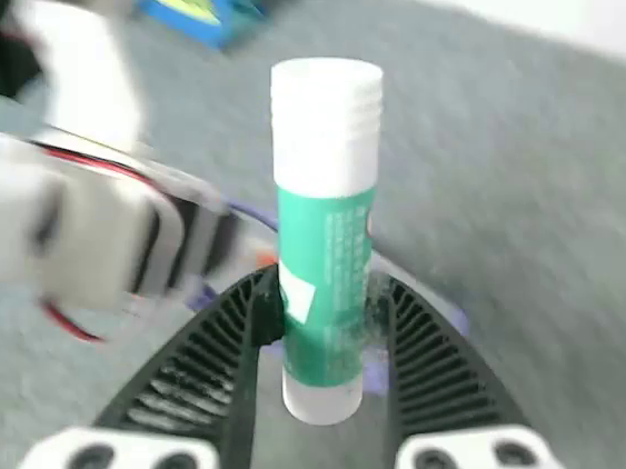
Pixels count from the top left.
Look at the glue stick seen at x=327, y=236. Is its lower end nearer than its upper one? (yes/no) No
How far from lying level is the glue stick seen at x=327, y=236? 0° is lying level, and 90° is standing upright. 54 degrees
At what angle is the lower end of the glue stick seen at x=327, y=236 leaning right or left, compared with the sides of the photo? 1 degree left
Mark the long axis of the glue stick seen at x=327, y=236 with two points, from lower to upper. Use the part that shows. x=323, y=425 and x=331, y=58
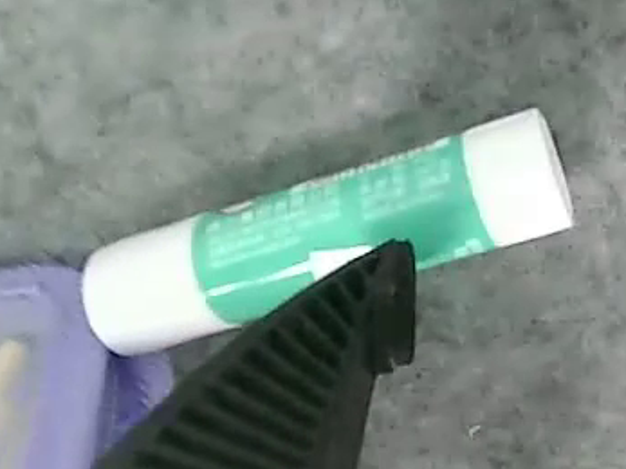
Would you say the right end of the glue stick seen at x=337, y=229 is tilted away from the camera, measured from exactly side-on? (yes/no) No
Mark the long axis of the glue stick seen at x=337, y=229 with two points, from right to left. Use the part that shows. x=558, y=156 and x=86, y=312
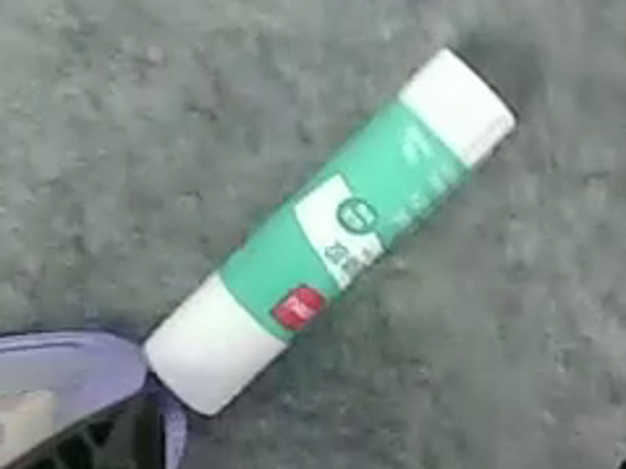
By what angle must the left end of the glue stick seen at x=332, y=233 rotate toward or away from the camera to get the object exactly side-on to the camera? Turn it 4 degrees toward the camera
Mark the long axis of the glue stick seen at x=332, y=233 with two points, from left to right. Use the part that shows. x=171, y=388 and x=496, y=75
